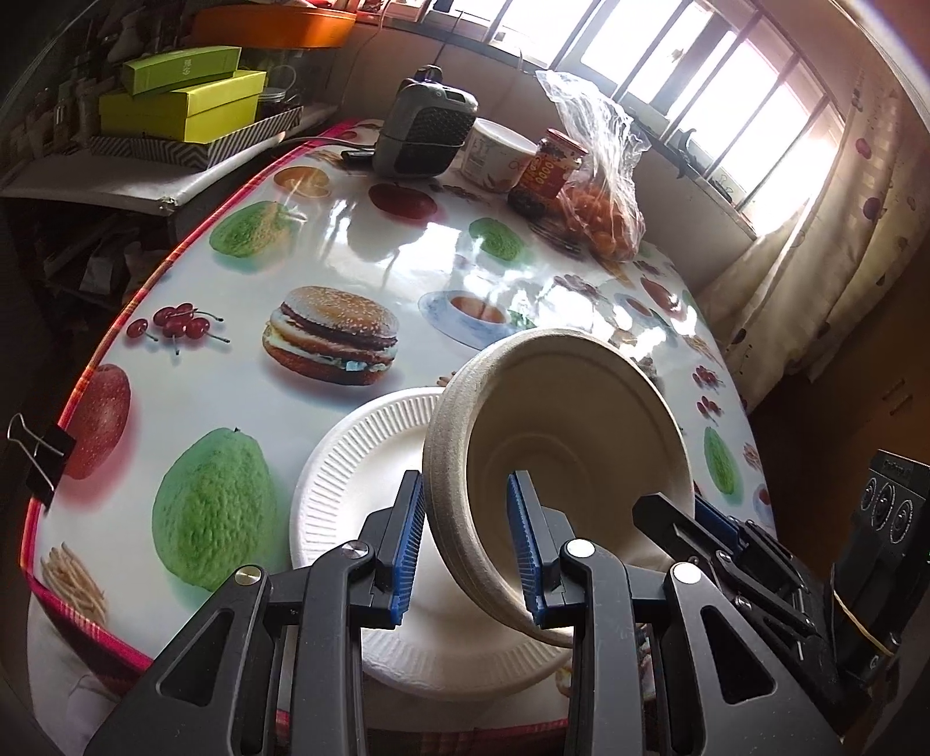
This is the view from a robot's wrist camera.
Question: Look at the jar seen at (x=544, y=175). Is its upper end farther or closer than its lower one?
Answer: closer

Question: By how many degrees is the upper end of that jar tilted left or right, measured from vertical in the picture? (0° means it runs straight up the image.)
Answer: 32 degrees right

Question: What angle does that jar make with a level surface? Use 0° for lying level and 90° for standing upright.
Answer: 90 degrees

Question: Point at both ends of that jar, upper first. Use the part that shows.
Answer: (x=569, y=136) and (x=520, y=214)

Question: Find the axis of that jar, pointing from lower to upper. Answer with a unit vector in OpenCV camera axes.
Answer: [0.38, -0.55, -0.74]

